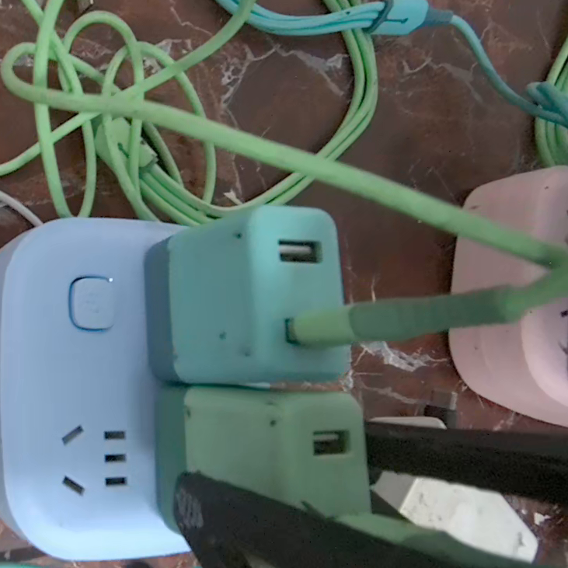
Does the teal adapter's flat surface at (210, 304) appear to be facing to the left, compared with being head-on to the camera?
Yes.

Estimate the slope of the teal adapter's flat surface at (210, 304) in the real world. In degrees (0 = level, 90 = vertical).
87°.

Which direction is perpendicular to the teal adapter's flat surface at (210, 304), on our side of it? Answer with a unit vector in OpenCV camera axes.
x=-0.65, y=0.02, z=-0.76

